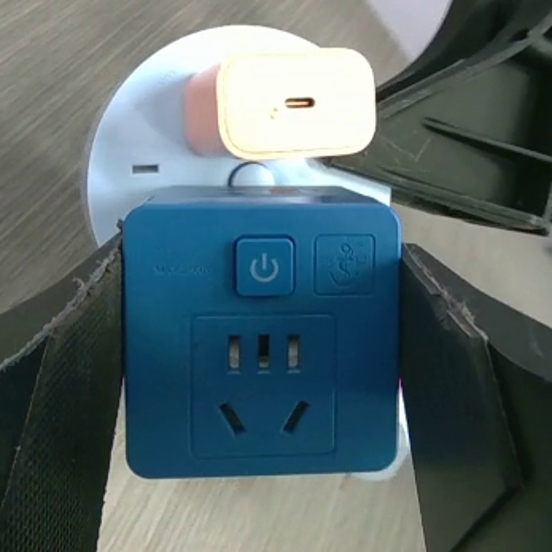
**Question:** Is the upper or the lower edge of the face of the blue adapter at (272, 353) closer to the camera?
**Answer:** The upper edge

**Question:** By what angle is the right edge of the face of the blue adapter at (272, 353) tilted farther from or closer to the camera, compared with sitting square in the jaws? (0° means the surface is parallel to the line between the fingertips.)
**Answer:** 3° farther from the camera

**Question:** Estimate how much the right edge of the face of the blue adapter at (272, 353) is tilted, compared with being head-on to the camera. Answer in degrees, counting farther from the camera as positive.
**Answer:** 3

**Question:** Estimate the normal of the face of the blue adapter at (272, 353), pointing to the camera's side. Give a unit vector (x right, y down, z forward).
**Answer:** (0.06, 0.12, -0.99)

